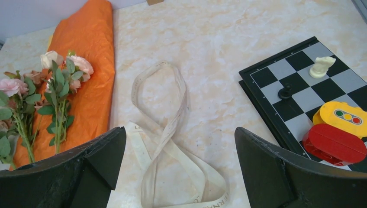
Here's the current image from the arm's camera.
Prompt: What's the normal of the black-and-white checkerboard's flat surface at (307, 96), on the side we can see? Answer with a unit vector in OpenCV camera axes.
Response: x=-0.26, y=-0.43, z=-0.86

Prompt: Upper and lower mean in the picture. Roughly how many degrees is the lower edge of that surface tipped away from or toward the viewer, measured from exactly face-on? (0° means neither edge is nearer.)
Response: toward by 29 degrees

